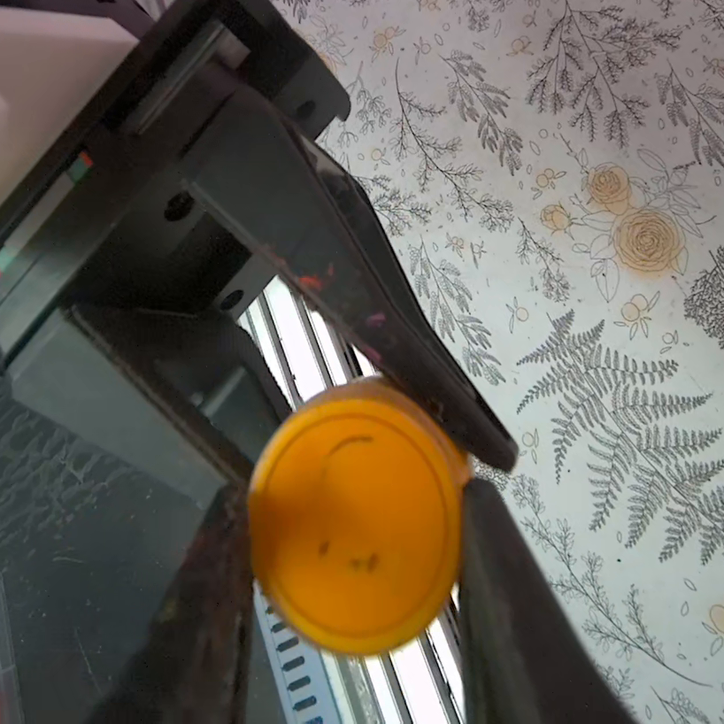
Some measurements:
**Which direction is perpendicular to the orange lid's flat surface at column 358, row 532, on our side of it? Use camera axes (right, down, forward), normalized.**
x=-0.03, y=0.08, z=-1.00

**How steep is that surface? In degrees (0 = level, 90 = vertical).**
22 degrees.

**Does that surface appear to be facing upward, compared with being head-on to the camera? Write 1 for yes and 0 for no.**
0

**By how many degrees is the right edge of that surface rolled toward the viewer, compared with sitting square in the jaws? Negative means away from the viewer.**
2

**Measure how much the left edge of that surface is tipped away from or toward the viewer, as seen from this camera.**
2 degrees away.

